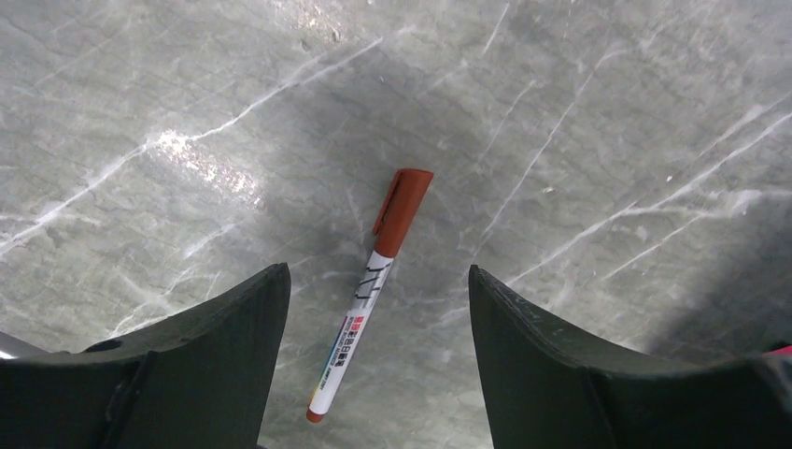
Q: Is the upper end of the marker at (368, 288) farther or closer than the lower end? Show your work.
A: Ends: upper (417, 167); lower (313, 422)
Axis, lower to upper (right, down, forward): x=0.37, y=-0.89, z=-0.27
Result: Closer.
